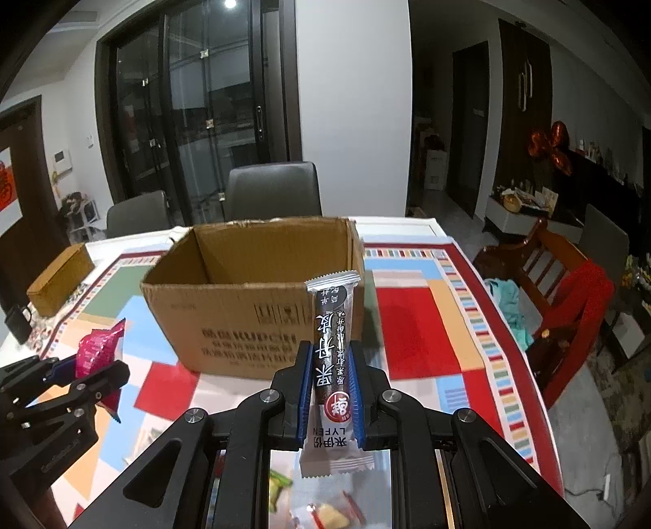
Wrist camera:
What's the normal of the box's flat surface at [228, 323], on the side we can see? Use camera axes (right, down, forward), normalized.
(-0.04, 0.54, -0.84)
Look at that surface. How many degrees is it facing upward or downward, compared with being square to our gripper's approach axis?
22 degrees down
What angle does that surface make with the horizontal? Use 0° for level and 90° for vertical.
90 degrees
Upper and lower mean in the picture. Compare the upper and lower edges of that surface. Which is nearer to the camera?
Upper
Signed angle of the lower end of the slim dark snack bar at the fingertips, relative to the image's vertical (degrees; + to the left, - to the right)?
1
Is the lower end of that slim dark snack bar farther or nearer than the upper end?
Nearer
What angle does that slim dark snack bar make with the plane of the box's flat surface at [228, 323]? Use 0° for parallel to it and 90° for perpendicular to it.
73 degrees
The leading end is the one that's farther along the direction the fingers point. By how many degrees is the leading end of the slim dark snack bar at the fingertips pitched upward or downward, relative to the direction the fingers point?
38 degrees up
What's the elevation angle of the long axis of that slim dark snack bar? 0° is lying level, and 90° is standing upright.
16 degrees
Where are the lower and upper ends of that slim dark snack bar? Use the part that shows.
[331, 477] and [333, 271]
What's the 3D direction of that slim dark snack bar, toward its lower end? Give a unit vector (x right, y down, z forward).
(-0.02, 0.76, -0.65)
